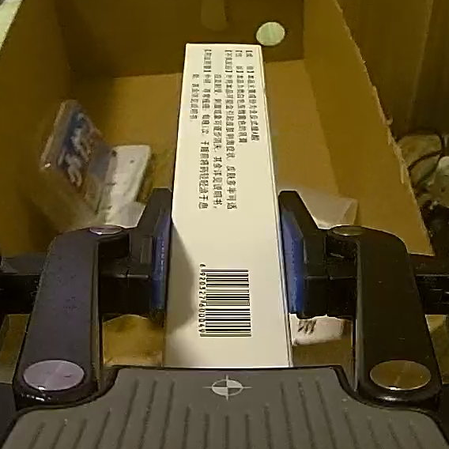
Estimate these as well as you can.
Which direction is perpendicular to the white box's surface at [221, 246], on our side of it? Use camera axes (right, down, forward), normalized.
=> [0.01, -0.63, -0.77]
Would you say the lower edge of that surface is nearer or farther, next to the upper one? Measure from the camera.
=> Nearer
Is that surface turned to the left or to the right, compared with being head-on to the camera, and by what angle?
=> 1 degree right
